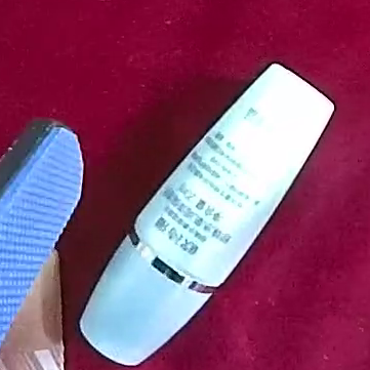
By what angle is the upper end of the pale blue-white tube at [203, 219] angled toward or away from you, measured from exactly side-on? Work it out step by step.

Ends: upper [303, 79]; lower [102, 356]
Axis, lower to upper (right, down, forward): [0.58, -0.80, -0.15]
Result: toward by 11°

